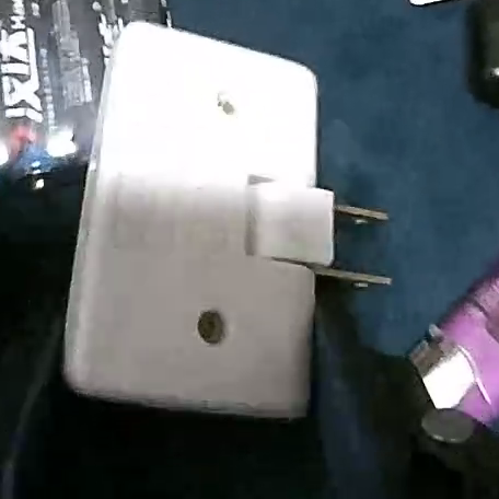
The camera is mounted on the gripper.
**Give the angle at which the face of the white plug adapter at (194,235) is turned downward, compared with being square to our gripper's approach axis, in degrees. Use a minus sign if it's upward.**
-37

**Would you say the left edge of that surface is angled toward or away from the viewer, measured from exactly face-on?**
toward

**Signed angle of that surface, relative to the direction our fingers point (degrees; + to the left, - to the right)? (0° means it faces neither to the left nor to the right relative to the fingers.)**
-17

